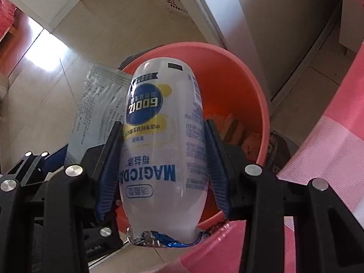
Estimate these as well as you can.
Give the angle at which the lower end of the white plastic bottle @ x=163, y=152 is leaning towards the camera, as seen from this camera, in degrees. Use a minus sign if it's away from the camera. 16
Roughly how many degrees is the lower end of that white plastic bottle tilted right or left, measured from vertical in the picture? 3° right
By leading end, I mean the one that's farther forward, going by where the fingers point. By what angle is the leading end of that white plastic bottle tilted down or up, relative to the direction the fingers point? 41° up
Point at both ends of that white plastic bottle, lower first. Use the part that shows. x=169, y=245 and x=158, y=58
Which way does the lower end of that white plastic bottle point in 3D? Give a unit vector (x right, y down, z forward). x=0.09, y=0.95, z=-0.30
